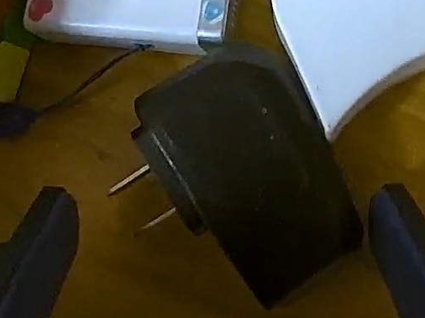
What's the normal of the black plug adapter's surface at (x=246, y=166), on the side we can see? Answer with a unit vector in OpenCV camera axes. [-0.13, -0.01, -0.99]
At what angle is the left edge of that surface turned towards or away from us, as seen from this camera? away by 4°
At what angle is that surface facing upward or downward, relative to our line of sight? down by 1°
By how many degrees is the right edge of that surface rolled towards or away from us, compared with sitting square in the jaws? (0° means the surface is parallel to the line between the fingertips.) towards by 6°
